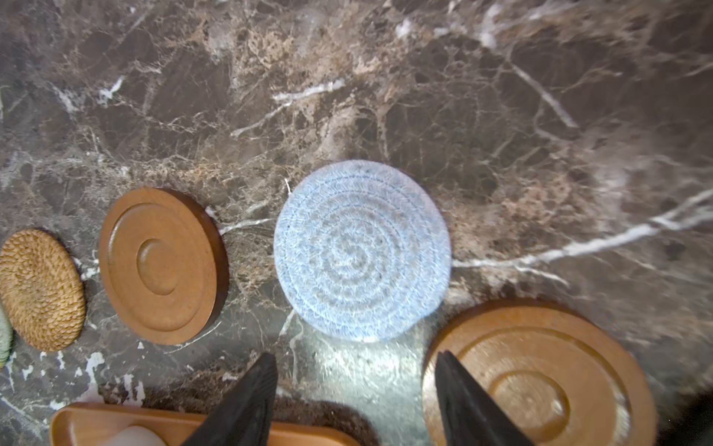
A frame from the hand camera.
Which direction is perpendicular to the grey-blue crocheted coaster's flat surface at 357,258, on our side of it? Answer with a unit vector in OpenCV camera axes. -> [-0.21, 0.10, -0.97]
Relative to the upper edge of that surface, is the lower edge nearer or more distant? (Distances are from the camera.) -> more distant
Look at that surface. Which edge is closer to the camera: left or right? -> right
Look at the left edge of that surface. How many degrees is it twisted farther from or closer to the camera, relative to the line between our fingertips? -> farther by 12 degrees
